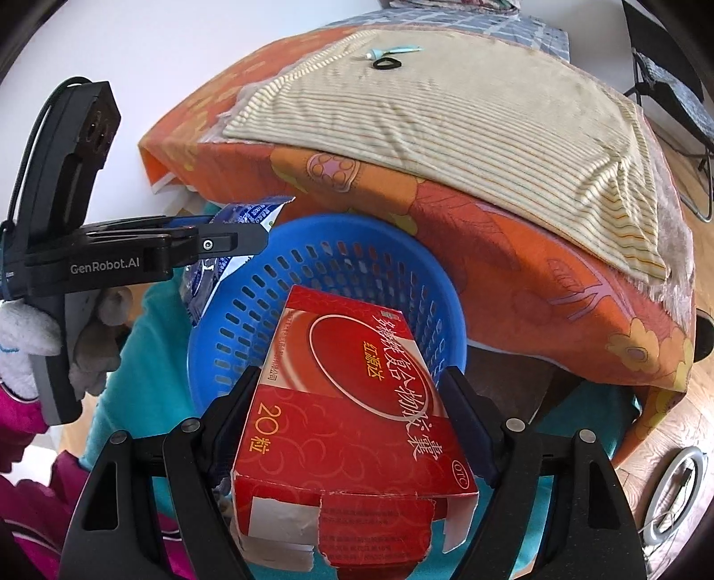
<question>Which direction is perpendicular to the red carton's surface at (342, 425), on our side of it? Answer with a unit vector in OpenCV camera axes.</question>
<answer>(0.27, -0.89, -0.37)</answer>
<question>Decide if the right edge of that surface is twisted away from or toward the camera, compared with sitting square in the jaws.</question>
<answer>Away</answer>
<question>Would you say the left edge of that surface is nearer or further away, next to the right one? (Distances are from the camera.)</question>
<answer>Nearer</answer>
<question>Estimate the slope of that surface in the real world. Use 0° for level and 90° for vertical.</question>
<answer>52 degrees</answer>
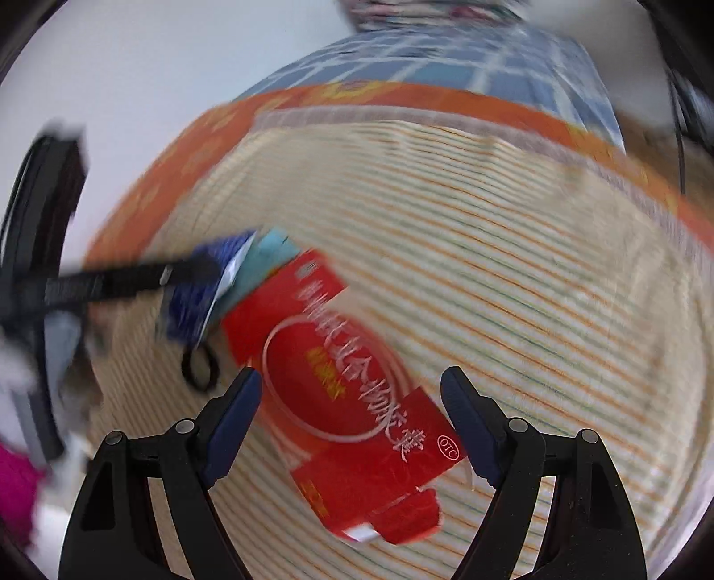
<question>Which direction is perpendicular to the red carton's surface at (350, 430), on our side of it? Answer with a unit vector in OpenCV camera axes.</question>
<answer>(-0.21, -0.35, -0.91)</answer>
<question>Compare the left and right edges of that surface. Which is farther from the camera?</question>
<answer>Left</answer>
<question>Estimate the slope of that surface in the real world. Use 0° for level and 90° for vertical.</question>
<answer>6 degrees</answer>
